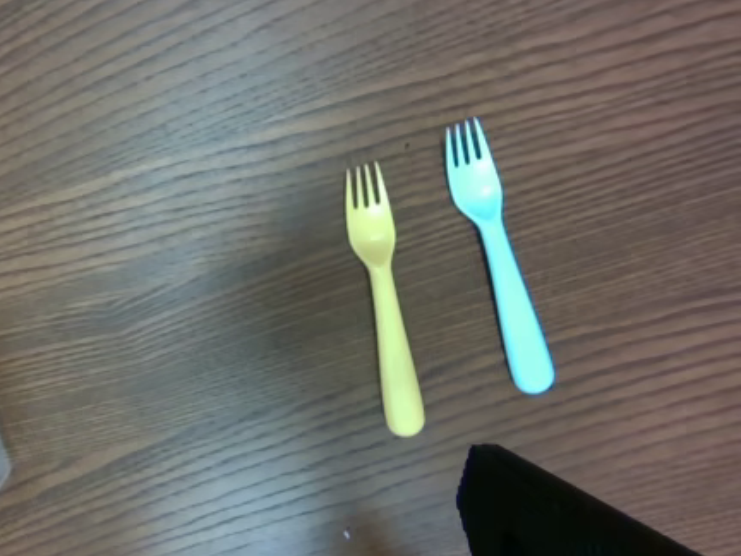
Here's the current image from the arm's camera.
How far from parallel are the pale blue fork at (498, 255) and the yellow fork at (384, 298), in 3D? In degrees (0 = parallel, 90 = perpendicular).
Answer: 8°
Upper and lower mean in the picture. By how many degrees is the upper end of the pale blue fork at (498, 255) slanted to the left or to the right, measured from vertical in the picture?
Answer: 18° left
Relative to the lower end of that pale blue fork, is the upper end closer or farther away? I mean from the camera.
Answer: closer
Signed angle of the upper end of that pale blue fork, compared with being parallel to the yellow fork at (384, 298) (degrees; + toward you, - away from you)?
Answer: 3
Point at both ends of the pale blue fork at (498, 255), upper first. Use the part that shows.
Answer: (456, 124) and (542, 393)
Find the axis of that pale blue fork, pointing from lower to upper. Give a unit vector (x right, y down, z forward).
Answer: x=-0.31, y=-0.93, z=-0.20
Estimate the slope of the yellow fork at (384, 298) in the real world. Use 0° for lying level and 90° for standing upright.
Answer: 1°
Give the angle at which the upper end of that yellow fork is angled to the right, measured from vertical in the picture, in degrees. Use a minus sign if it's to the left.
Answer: -10
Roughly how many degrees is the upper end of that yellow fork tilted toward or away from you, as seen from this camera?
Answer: 13° toward
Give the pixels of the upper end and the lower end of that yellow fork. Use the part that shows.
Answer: (360, 166) and (409, 436)
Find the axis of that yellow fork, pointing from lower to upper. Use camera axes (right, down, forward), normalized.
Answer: x=-0.17, y=-0.97, z=-0.18
